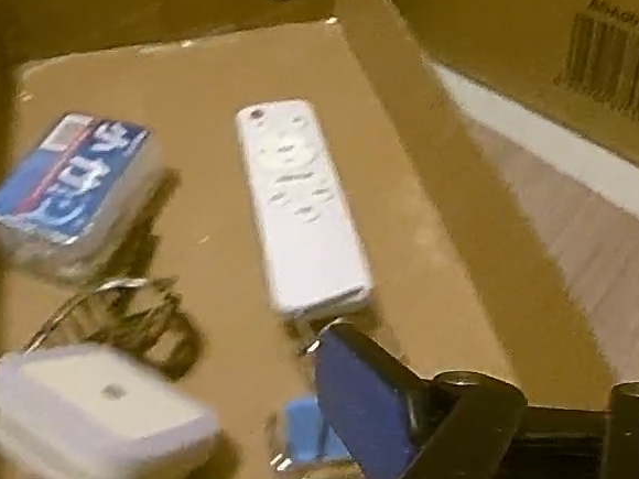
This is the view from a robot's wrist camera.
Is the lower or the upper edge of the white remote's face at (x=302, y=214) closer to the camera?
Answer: Lower.
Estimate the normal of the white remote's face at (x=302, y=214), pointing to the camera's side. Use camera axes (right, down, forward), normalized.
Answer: x=-0.05, y=-0.74, z=-0.67
